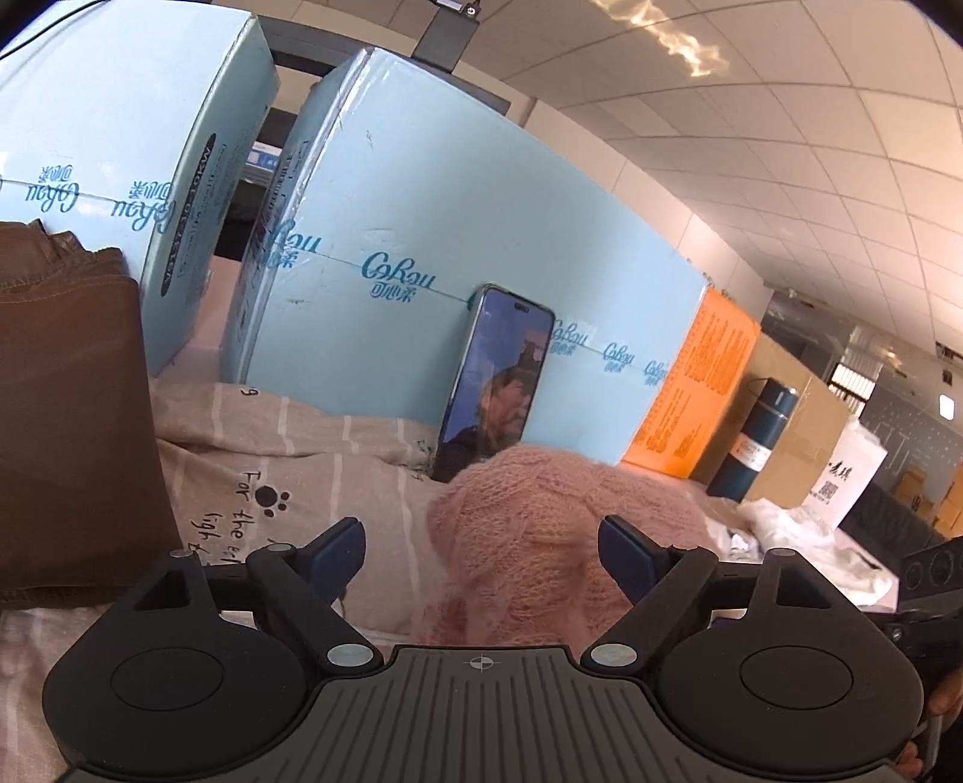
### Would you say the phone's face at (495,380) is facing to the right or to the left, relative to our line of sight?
to the right

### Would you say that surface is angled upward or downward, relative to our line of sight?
downward

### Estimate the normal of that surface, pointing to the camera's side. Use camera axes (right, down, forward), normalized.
x=0.53, y=0.16, z=-0.83

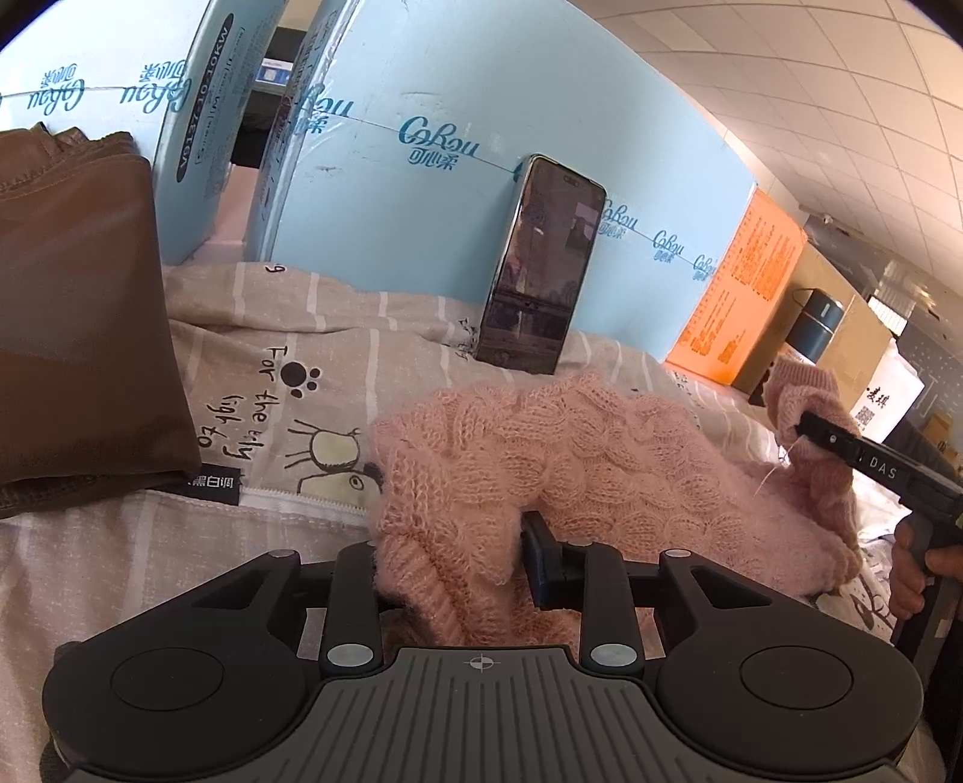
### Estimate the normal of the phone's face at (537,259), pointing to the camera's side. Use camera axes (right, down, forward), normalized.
x=0.47, y=0.32, z=-0.82

